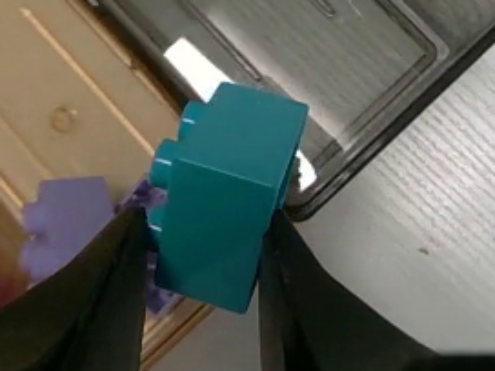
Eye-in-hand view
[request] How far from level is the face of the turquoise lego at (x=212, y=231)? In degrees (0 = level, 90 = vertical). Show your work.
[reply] Normal (right, down, forward): x=-0.19, y=0.57, z=-0.80
Up: x=-0.12, y=0.02, z=-0.99
Result: 34 deg
